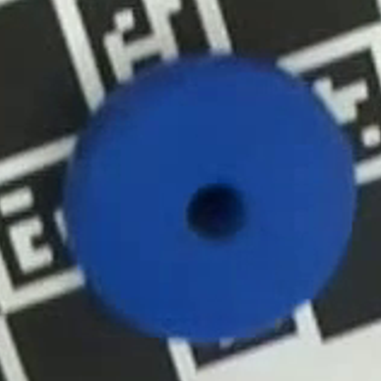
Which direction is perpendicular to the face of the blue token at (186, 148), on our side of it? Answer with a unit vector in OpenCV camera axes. x=0.22, y=0.25, z=-0.94
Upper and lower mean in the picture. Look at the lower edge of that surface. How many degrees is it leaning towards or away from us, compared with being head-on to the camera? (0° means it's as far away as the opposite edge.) Away by 13°
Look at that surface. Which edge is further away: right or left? Right
